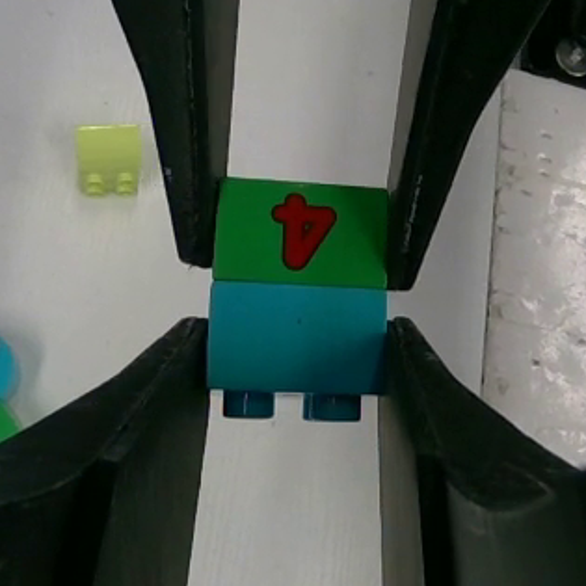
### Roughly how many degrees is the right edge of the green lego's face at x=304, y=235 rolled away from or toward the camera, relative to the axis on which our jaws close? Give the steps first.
Normal (right, down, forward): (0.10, -0.18, -0.98)
Line between the fingertips: (1.00, 0.00, -0.03)
Result: 7° away.

